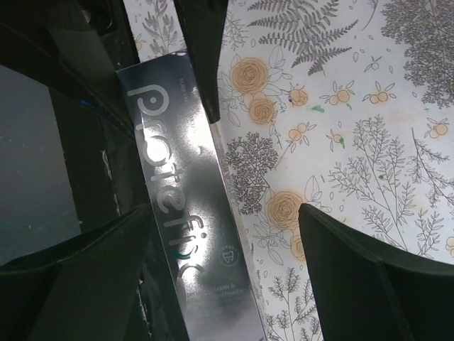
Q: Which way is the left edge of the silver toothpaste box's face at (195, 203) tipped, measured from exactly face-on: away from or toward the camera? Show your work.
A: Normal (right, down, forward): [-0.08, 0.05, -1.00]
Result: Away
